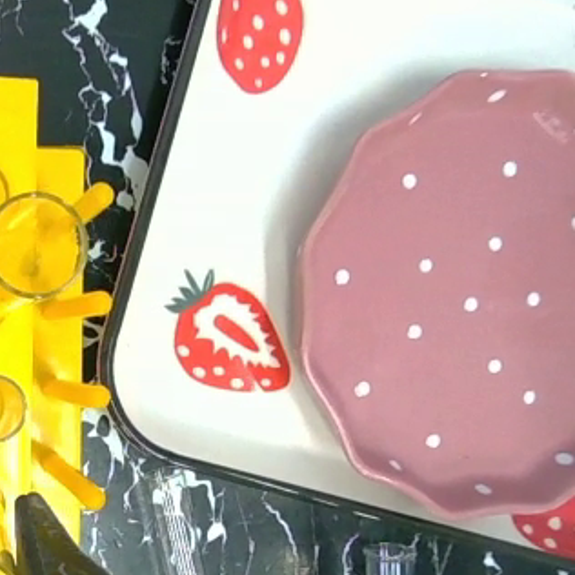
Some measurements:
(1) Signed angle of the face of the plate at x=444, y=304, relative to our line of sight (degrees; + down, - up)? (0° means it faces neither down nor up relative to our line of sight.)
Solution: -1
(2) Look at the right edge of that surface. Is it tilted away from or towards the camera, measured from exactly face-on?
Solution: away
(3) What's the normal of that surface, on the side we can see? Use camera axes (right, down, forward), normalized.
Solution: [0.49, -0.05, -0.87]
